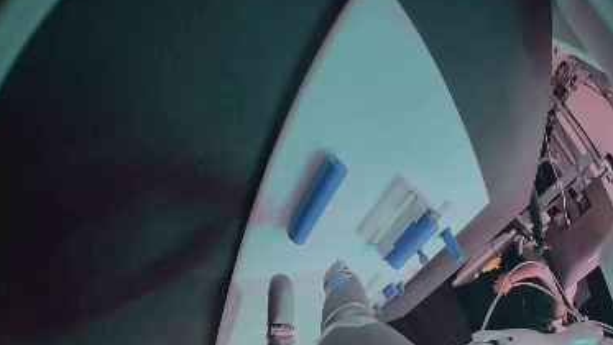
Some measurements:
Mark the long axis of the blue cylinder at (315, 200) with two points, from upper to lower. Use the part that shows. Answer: (338, 160) and (293, 239)
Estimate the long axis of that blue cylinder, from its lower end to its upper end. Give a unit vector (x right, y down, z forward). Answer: [0.51, -0.79, -0.33]
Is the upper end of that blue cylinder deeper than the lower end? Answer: No.
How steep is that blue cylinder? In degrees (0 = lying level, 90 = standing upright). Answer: 0°.
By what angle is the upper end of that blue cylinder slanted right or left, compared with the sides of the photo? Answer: Right by 30°.
